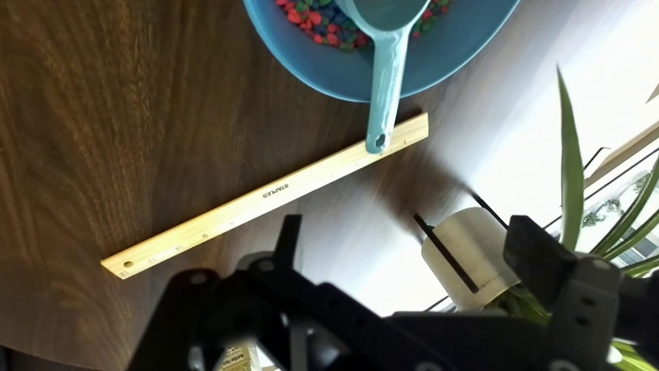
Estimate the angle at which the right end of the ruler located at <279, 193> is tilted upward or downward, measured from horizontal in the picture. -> upward by 25 degrees
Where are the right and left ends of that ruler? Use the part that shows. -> <431, 122> and <106, 274>
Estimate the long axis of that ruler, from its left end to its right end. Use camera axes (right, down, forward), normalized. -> [0.90, -0.43, 0.10]
